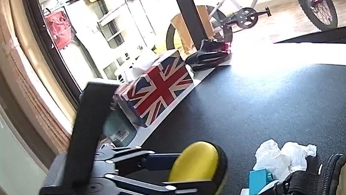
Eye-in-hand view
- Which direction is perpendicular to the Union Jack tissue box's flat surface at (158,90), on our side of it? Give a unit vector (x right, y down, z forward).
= x=0.50, y=0.07, z=-0.86
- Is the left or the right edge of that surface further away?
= The right edge
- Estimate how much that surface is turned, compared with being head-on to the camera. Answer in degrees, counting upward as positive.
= -3
